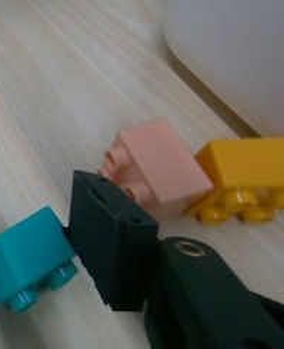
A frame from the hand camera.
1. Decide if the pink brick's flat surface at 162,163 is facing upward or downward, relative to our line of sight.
Up
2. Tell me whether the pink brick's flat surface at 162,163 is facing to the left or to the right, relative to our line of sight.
Right
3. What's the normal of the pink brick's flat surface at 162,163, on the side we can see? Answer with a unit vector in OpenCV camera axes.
x=0.27, y=-0.42, z=-0.87
